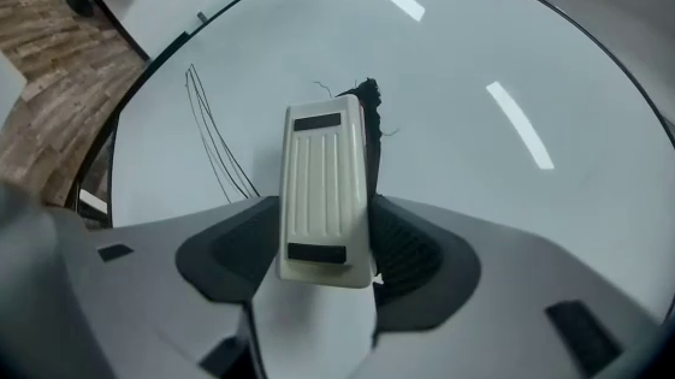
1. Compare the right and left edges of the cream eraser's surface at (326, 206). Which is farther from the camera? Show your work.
Normal (right, down, forward): x=-0.20, y=-0.10, z=-0.98
Result: Left
